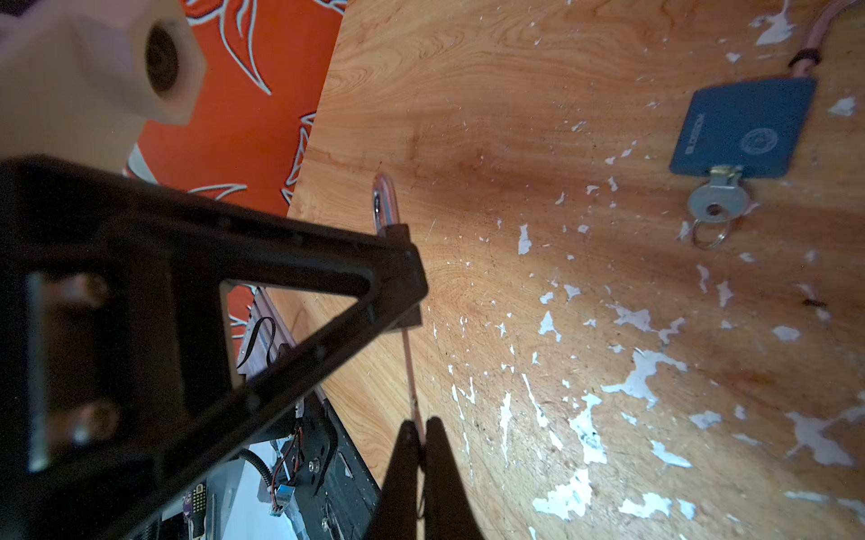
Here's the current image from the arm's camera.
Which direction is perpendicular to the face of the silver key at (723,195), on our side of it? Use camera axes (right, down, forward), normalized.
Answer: (-0.66, -0.13, -0.74)
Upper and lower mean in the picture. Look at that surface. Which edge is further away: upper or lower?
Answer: The upper edge
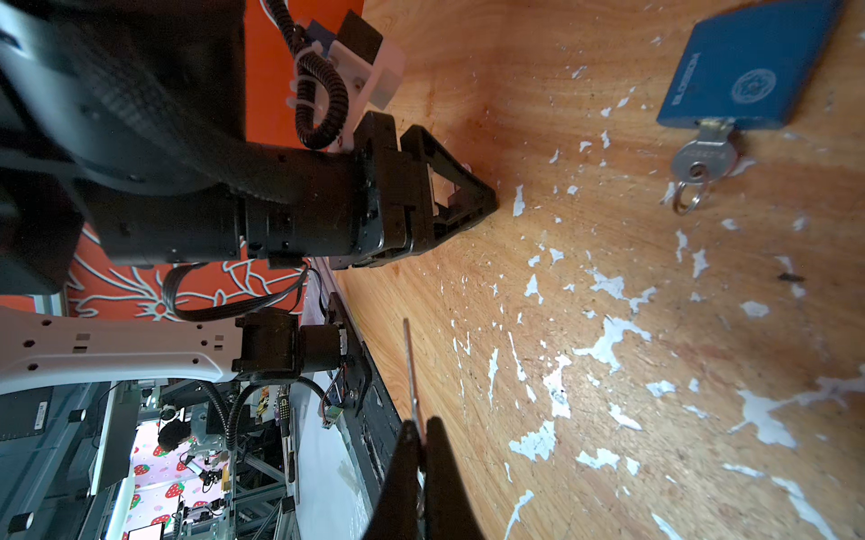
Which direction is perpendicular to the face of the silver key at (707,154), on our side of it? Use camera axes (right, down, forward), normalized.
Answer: (-0.81, -0.06, -0.58)
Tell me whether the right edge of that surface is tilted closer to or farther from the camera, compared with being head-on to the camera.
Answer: Closer to the camera
